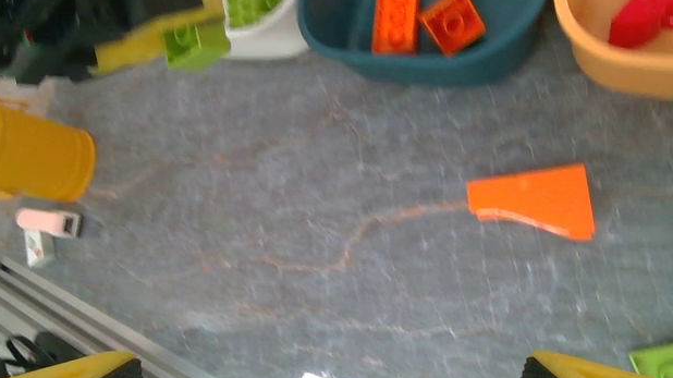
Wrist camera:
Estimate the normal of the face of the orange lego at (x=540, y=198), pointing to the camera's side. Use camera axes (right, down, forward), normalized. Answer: (-0.45, -0.20, -0.87)
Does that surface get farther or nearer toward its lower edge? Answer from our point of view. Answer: nearer
